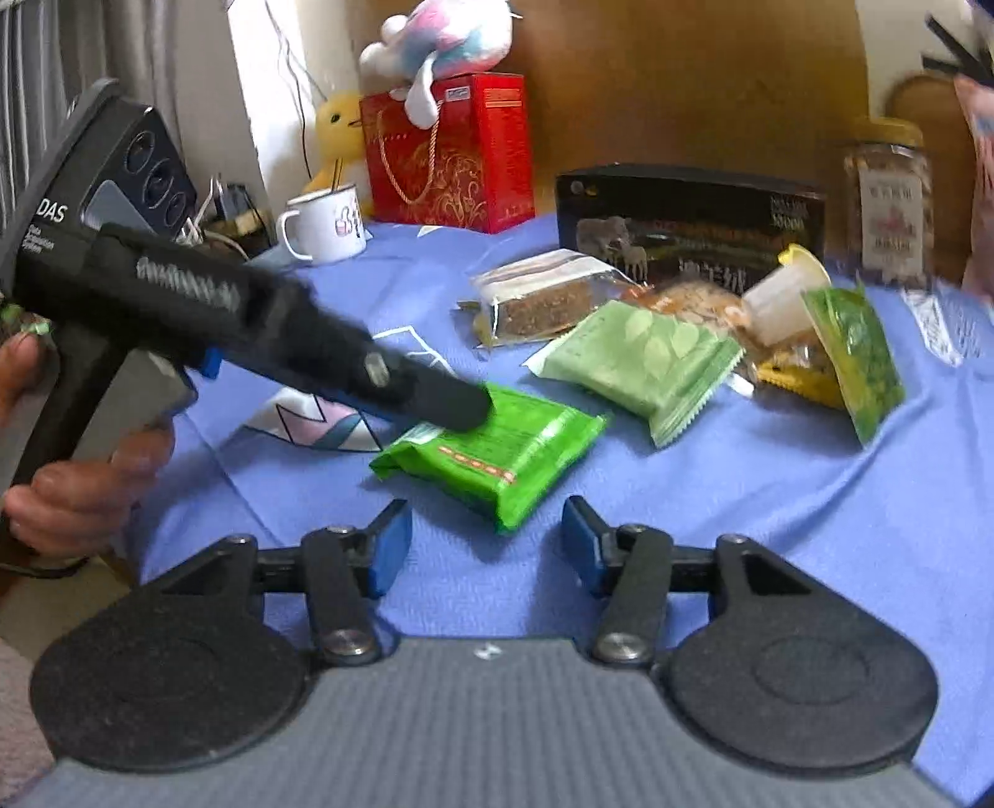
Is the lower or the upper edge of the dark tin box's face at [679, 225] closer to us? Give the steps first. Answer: Normal (right, down, forward): [-0.61, 0.47, -0.63]
Result: The upper edge
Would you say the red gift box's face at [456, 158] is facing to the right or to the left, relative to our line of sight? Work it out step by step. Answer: Normal (right, down, forward): [-0.56, 0.51, -0.65]
Result: To the left
